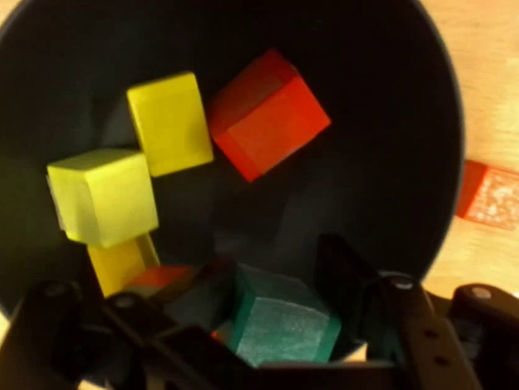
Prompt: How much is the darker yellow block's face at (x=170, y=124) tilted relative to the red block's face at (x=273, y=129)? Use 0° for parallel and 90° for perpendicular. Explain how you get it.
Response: Normal (right, down, forward): [0.30, 0.33, -0.90]
Other normal: [0.25, 0.43, -0.87]
Result: 7°

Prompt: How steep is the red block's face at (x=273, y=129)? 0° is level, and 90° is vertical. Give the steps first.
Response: Normal (right, down, forward): [0.25, 0.43, -0.87]
Up: [0.26, 0.29, -0.92]
Result: 8°

